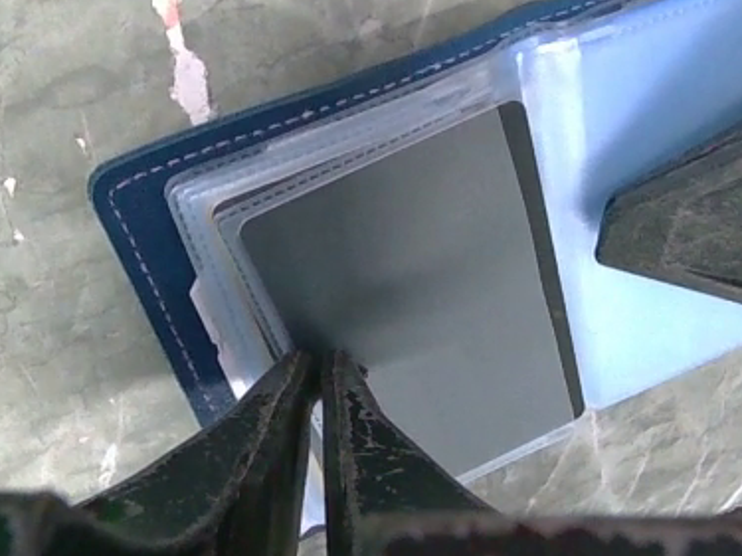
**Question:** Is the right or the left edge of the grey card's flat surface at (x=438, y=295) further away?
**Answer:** the right edge

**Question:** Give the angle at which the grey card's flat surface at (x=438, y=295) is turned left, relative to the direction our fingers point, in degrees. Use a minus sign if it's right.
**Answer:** -18

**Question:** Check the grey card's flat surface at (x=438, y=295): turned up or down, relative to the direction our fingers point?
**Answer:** up

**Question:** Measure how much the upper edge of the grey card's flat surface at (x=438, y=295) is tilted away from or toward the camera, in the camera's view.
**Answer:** toward the camera by 33°

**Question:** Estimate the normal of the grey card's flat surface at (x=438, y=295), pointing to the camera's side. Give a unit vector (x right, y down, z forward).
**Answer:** x=0.31, y=0.48, z=-0.82

